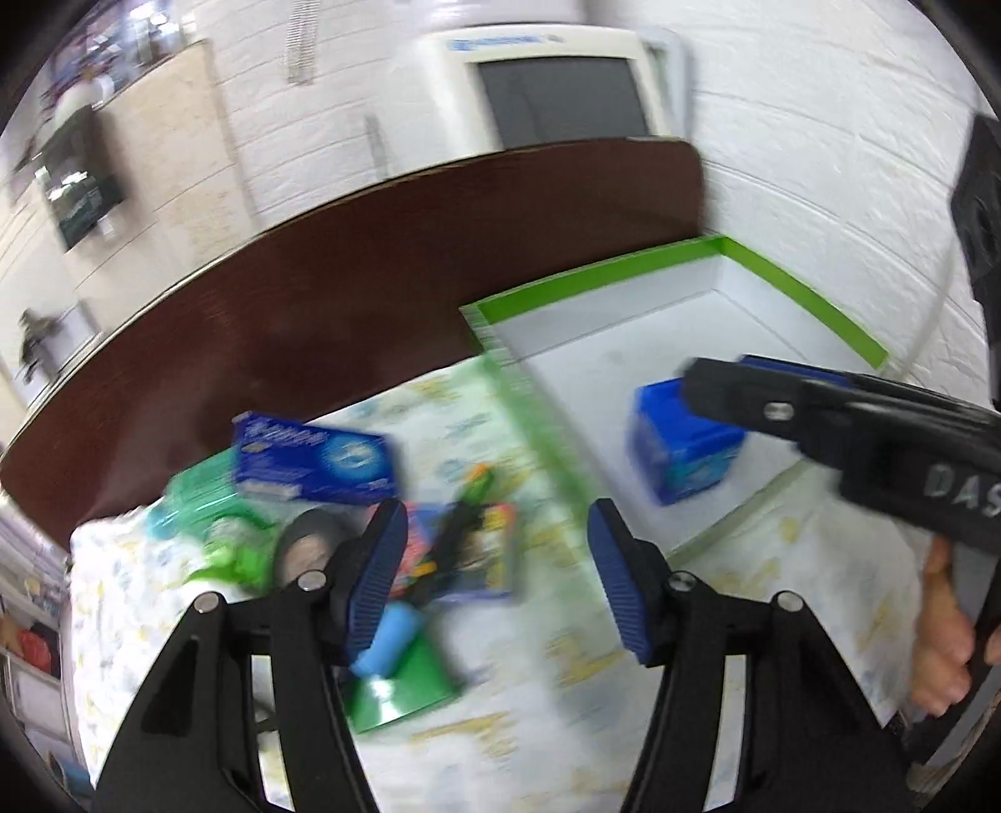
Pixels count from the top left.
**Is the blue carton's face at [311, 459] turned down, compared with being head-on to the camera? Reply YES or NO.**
NO

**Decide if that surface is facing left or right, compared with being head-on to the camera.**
Right.

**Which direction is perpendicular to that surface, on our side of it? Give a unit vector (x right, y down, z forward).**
x=0.48, y=-0.71, z=-0.51

